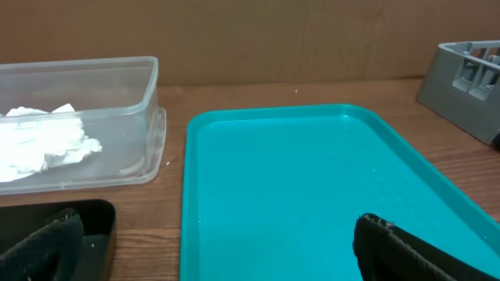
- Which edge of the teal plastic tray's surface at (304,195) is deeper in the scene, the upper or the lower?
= the upper edge
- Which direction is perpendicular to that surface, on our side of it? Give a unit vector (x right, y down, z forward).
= [0.04, -0.82, -0.57]
